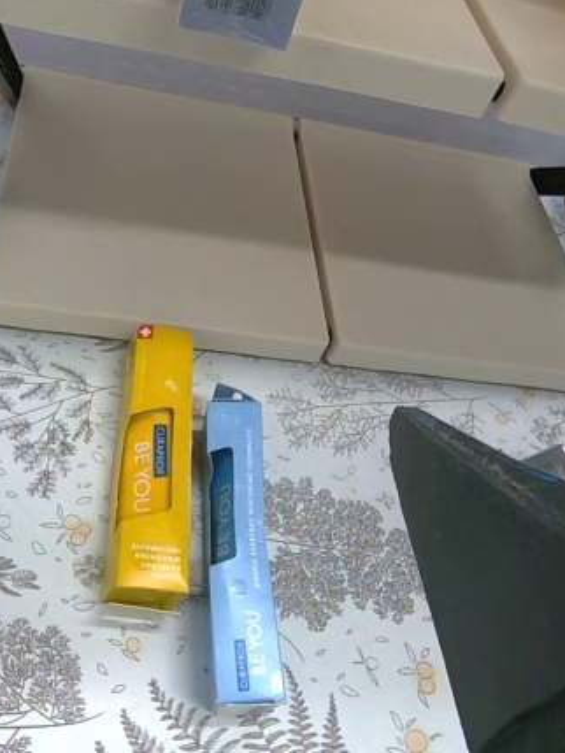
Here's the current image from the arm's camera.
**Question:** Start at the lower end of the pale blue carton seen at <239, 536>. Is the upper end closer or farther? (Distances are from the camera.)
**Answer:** farther

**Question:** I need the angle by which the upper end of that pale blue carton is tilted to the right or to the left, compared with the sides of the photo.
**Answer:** 3 deg left

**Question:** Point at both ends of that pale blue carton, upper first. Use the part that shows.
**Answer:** <230, 384> and <248, 707>

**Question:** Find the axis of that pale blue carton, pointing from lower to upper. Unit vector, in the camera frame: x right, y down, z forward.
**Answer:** [-0.09, -0.84, 0.53]

